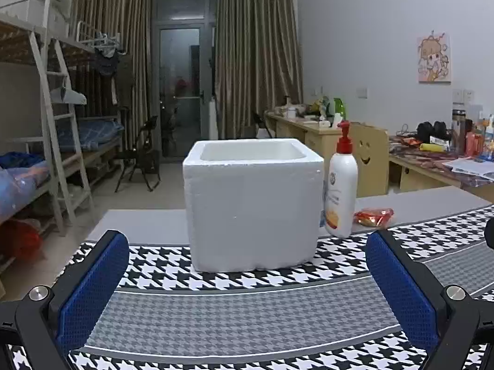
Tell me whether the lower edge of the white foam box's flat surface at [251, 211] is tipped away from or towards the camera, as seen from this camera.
away from the camera
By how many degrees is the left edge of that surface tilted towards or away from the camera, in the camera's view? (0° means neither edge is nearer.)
6° towards the camera
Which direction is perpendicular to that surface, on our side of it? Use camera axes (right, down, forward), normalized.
x=0.08, y=0.34, z=-0.94
